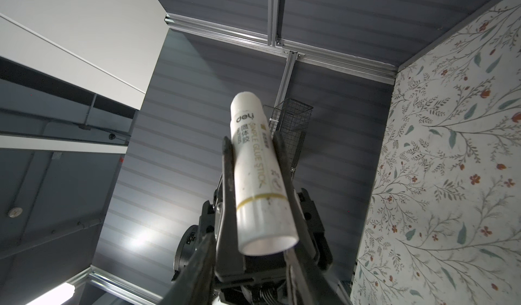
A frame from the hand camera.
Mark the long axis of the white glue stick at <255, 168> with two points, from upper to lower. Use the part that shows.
<244, 92> and <268, 254>
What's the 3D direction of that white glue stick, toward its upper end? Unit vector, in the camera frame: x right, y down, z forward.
x=-0.16, y=-0.80, z=0.57
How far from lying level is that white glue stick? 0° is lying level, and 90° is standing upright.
24°.
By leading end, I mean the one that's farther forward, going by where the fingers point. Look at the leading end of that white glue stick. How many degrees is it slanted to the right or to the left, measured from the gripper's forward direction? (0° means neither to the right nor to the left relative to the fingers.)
7° left.
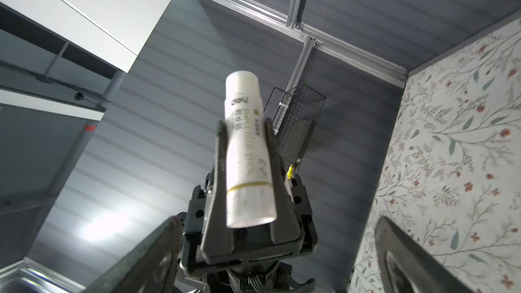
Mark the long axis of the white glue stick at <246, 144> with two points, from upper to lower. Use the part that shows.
<240, 71> and <253, 226>
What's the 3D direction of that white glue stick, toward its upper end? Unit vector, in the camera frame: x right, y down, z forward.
x=-0.12, y=-0.91, z=0.39
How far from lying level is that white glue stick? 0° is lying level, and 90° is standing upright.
29°.
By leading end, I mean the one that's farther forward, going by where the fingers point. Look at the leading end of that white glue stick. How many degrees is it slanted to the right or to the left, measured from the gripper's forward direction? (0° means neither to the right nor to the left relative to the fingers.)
10° left.
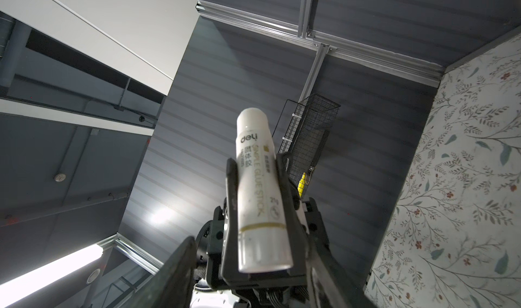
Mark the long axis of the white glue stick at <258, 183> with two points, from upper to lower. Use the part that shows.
<253, 107> and <263, 272>
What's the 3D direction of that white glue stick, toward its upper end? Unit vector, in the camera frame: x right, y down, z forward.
x=-0.07, y=-0.86, z=0.51
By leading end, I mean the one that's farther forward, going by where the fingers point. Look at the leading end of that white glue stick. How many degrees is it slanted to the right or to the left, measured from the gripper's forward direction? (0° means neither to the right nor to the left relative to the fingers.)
2° left.
